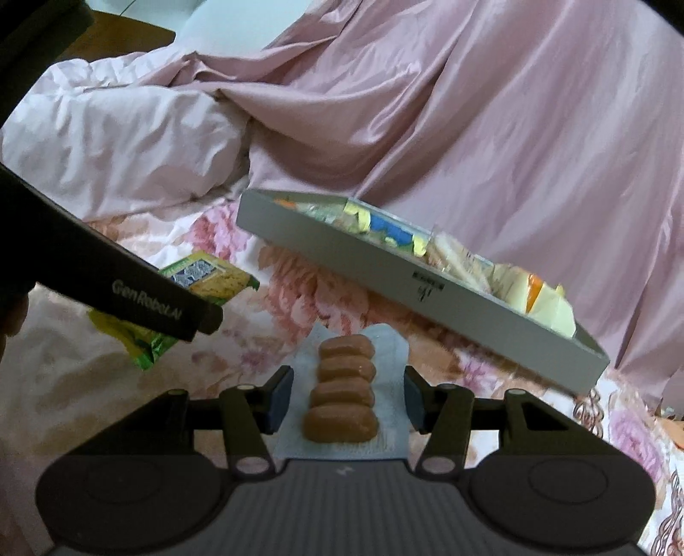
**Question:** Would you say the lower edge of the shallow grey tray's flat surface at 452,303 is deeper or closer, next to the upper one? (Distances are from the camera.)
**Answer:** deeper

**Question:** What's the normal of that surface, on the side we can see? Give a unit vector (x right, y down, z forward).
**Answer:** [-0.43, 0.30, -0.85]

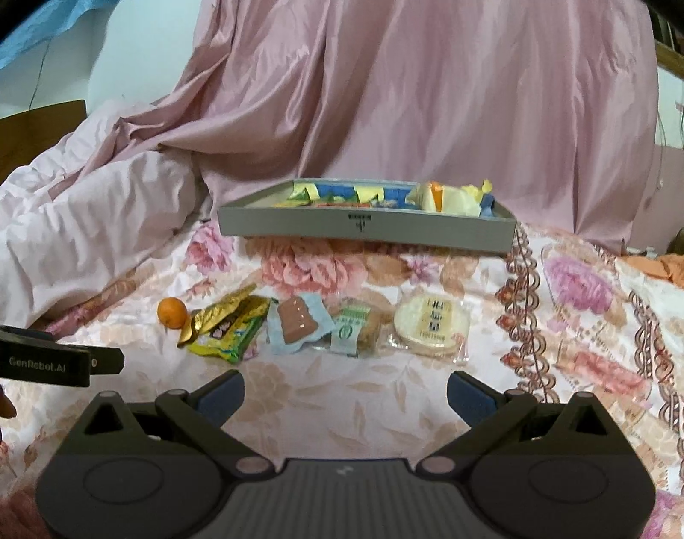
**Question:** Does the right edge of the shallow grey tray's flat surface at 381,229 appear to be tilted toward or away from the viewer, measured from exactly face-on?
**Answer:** toward

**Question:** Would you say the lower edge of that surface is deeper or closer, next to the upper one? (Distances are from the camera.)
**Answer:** deeper

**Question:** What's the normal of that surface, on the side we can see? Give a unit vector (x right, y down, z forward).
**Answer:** [-0.24, 0.51, -0.83]

